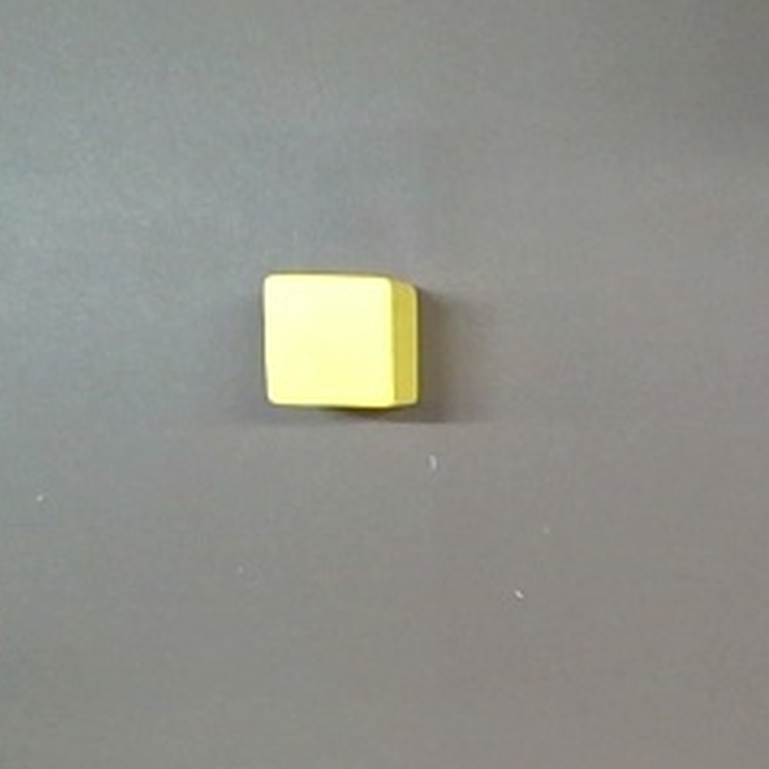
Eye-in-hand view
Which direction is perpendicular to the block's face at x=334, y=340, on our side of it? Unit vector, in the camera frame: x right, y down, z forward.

(-0.18, 0.02, -0.98)

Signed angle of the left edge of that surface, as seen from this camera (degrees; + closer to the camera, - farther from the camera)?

-12

